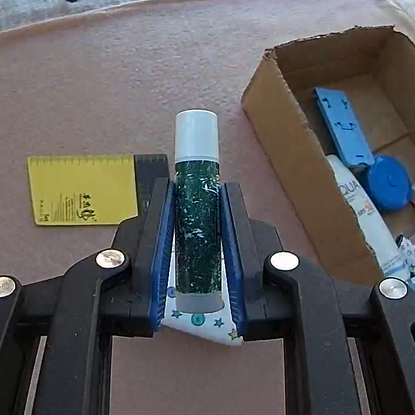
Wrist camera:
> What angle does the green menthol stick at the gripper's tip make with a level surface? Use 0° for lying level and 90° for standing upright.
10 deg
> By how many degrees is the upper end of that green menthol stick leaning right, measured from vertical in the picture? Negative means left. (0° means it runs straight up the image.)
-2
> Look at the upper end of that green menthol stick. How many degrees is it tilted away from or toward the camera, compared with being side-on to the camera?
away by 6 deg
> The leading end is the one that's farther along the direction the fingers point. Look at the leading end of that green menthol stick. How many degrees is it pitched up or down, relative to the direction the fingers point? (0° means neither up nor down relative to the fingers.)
up by 51 deg
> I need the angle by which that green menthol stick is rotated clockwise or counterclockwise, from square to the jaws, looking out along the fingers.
counterclockwise by 2 deg
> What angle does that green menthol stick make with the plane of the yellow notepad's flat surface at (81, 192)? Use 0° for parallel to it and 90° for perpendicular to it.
11 deg
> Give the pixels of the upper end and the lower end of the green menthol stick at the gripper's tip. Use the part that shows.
(194, 110) and (199, 313)
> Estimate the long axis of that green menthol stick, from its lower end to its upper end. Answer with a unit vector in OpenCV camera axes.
(-0.03, -0.99, 0.11)
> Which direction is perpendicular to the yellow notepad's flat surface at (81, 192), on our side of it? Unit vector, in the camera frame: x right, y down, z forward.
(0.23, -0.30, -0.93)
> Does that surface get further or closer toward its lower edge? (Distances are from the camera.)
closer
